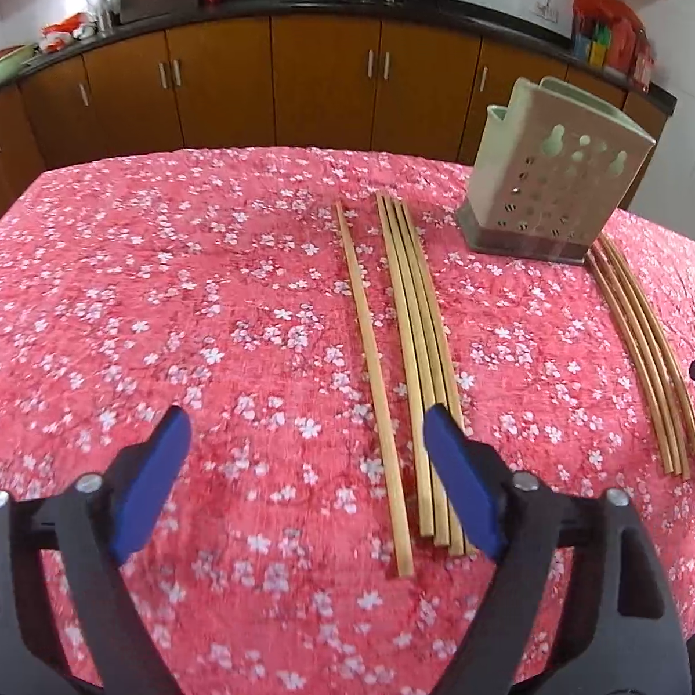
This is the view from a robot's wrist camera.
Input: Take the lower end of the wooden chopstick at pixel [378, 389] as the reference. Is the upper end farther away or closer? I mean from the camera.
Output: Farther away.
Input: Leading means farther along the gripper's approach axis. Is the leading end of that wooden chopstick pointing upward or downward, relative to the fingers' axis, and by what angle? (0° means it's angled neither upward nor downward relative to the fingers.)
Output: Upward by 37°.
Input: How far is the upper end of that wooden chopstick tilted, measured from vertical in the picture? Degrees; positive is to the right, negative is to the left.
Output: -10
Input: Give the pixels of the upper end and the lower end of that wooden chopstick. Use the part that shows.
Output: [338, 202] and [406, 576]
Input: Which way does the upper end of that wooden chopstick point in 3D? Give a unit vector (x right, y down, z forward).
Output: x=-0.13, y=-0.84, z=0.53
